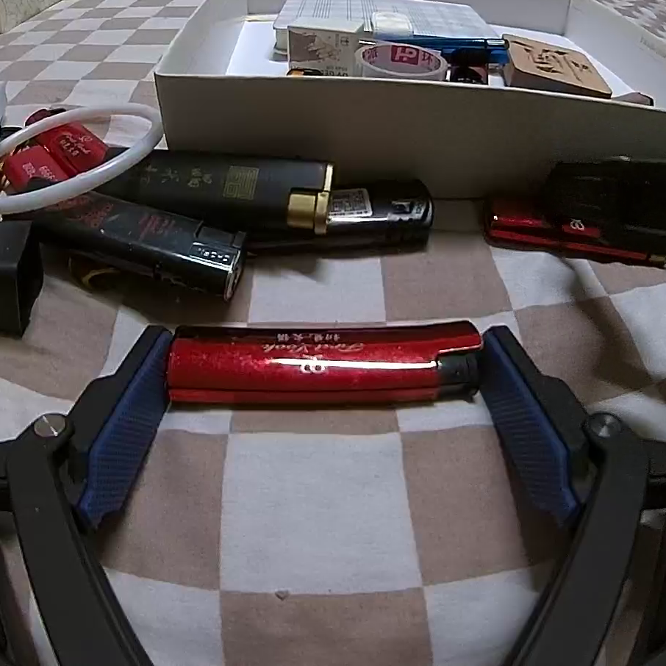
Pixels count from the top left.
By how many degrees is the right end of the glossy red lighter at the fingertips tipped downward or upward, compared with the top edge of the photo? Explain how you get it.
Ends: right (482, 363); left (167, 361)
Result: downward by 1 deg

